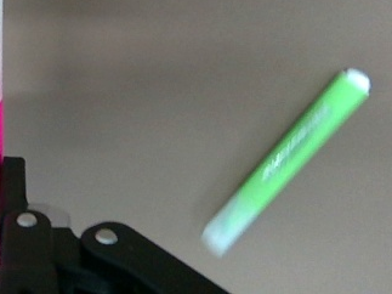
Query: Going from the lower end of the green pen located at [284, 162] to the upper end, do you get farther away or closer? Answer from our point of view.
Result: closer
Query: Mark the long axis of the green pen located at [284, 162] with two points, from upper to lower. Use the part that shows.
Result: [362, 72] and [208, 248]
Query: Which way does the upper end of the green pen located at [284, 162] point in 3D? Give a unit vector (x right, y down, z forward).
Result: [0.60, -0.75, -0.26]
